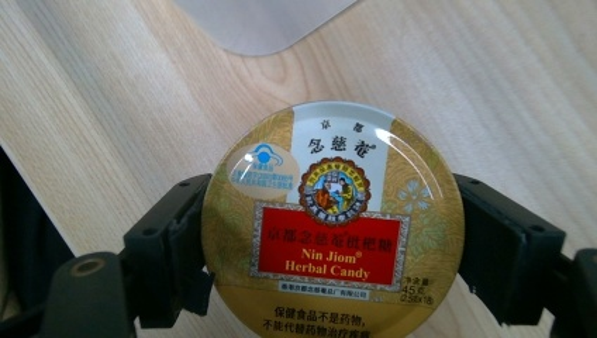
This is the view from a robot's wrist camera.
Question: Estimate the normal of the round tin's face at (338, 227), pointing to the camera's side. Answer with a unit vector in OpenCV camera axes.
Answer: x=-0.06, y=0.08, z=-1.00

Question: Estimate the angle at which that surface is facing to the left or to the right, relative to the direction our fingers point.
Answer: 4° to the left.

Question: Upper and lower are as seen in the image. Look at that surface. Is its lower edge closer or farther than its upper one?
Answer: Farther.

